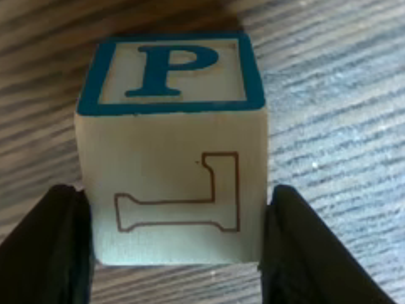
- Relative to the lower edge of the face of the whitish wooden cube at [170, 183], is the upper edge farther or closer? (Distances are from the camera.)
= Closer
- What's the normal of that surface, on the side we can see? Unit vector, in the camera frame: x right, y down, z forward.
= (-0.02, 0.47, -0.88)
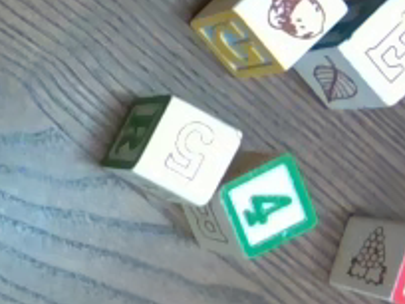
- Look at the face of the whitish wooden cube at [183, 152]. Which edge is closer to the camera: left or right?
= Left
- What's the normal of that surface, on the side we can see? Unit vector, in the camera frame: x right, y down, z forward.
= (0.48, 0.06, -0.87)
